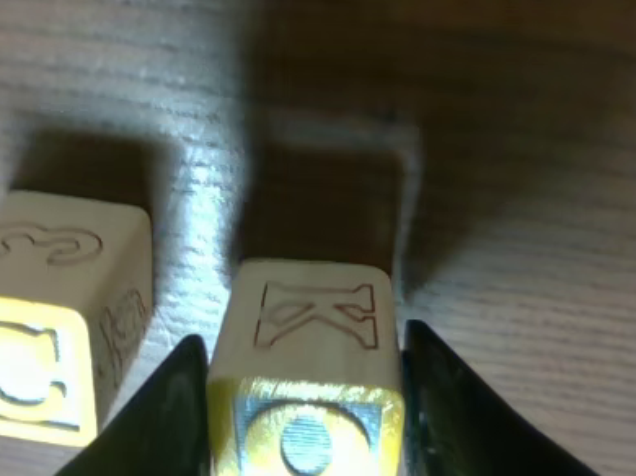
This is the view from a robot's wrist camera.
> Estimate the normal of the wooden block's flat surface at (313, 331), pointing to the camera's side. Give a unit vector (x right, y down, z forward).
x=0.05, y=-0.81, z=-0.58
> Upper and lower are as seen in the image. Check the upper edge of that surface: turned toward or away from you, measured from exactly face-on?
Away from me
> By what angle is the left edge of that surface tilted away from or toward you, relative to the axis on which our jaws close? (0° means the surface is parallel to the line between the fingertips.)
1 deg toward me
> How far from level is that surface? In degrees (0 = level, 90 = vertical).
86 deg
